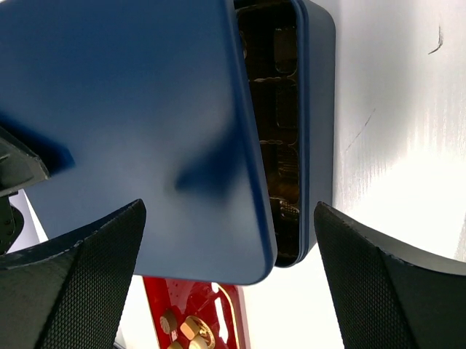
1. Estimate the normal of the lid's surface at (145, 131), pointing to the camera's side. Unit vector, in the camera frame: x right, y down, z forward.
[-0.36, 0.38, -0.85]
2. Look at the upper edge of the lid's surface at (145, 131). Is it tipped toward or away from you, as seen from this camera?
Toward me.
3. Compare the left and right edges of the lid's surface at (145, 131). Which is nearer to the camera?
The right edge.
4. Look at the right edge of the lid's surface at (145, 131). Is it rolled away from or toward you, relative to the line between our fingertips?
Toward me.
